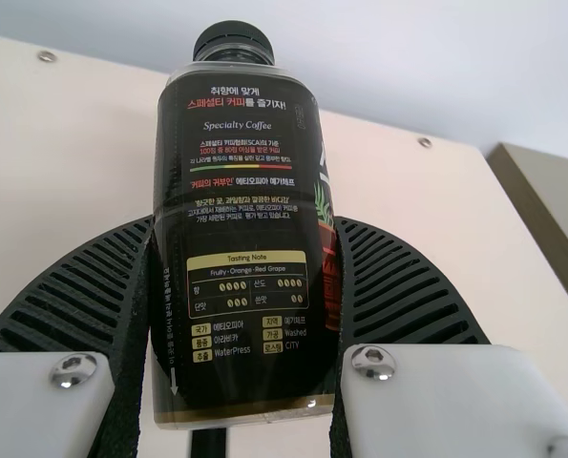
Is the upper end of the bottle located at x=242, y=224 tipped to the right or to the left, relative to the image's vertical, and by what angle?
0°

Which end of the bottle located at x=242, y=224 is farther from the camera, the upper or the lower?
the upper end

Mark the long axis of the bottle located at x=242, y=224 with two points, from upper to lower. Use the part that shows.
x=242, y=21 and x=242, y=425

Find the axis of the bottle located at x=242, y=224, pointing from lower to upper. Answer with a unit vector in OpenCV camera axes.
x=-0.03, y=-0.96, z=0.28

